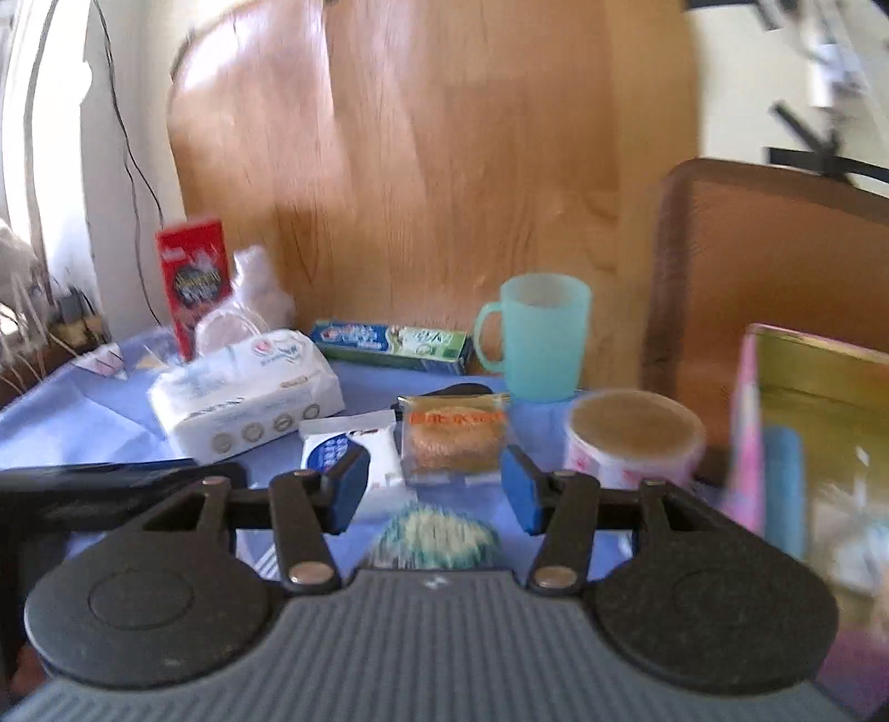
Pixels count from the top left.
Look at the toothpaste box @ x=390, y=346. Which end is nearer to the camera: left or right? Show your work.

Ends: right x=471, y=357; left x=310, y=336
Axis, left to right (right, down, forward): [0.93, 0.13, -0.33]
Result: Right.

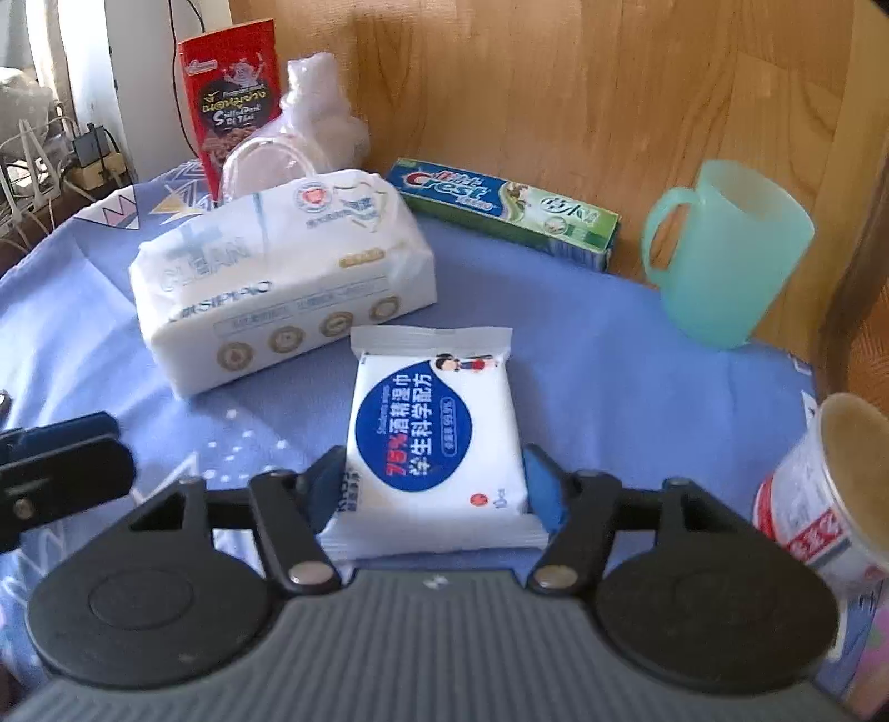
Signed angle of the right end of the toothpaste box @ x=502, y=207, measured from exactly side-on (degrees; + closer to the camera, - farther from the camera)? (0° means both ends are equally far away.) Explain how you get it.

Ends: right x=613, y=249; left x=388, y=174
Axis, left to right (right, down, forward): [0.82, 0.43, -0.37]
Result: 25

